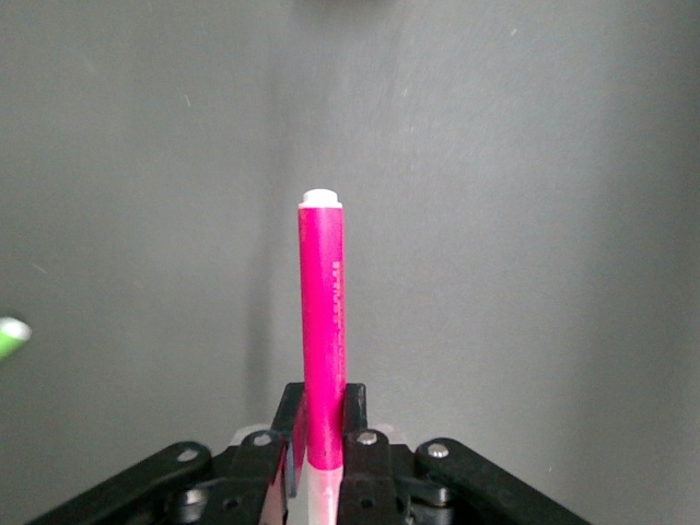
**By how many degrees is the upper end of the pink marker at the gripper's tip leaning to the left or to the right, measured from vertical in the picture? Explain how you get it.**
Ends: upper column 320, row 189; lower column 326, row 470
Result: 1 degree left

